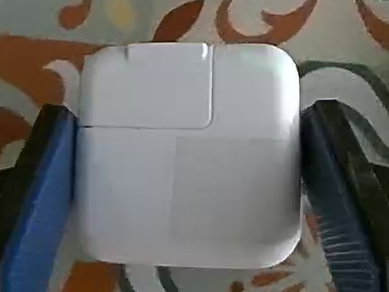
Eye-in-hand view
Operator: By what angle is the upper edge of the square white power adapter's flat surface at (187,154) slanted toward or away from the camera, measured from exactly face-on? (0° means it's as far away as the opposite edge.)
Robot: 1° away from the camera
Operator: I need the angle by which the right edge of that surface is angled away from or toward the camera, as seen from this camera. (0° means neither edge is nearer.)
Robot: 5° toward the camera
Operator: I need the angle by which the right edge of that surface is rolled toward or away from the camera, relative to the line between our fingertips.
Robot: 5° toward the camera
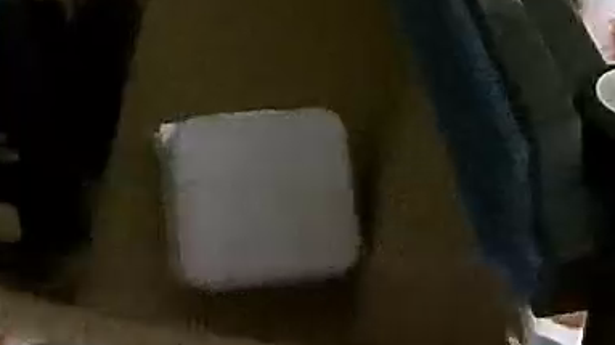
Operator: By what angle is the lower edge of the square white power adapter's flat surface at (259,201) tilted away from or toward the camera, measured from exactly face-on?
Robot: 6° toward the camera
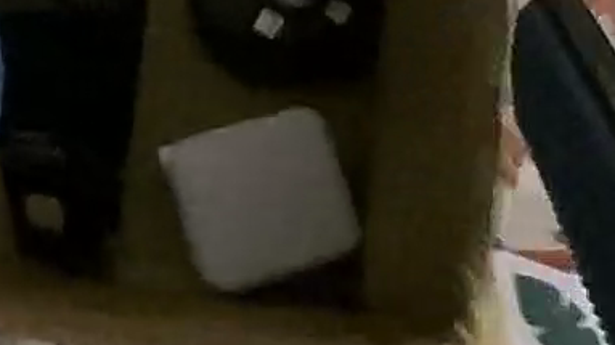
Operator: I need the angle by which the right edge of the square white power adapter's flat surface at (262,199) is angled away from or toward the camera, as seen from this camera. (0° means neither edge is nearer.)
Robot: 5° away from the camera
